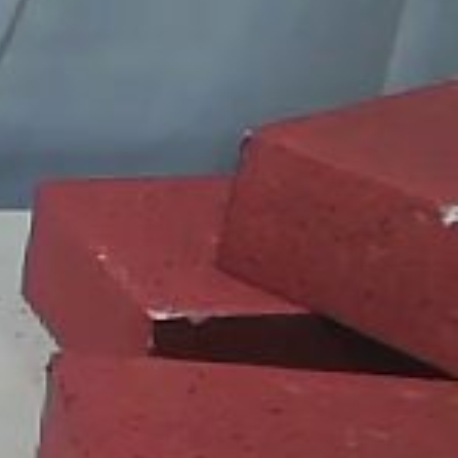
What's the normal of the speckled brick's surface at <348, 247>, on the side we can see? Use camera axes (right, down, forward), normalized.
x=-0.68, y=0.20, z=-0.70
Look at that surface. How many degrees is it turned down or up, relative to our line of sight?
down by 16 degrees
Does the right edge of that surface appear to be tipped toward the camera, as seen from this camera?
yep
